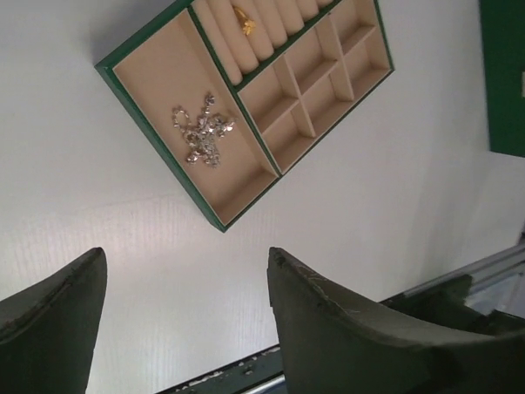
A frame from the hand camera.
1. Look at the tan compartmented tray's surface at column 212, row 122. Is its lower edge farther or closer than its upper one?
farther
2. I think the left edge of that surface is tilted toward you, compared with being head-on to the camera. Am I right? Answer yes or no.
yes
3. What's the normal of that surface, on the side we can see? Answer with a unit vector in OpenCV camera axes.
x=0.59, y=0.31, z=-0.75
